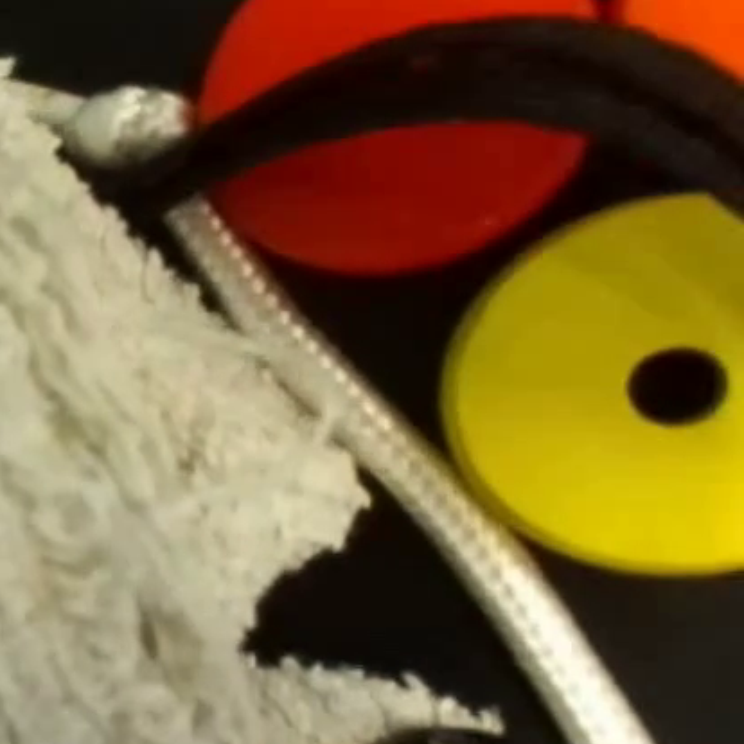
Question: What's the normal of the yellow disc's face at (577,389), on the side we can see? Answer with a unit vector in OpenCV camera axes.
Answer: x=-0.10, y=0.00, z=-0.99

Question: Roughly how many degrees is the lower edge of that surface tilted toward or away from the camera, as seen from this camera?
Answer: 1 degree away

